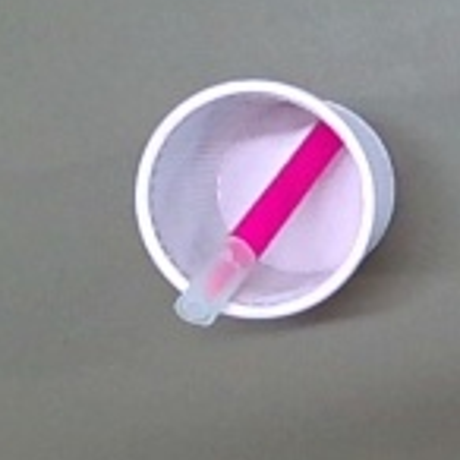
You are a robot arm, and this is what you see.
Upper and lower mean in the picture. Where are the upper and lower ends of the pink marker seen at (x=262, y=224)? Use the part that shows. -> (x=333, y=128) and (x=190, y=322)
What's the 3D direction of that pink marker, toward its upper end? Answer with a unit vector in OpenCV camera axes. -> x=0.47, y=-0.64, z=0.61
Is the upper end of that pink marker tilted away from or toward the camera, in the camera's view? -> Away.
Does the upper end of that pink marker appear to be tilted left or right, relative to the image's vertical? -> Right.
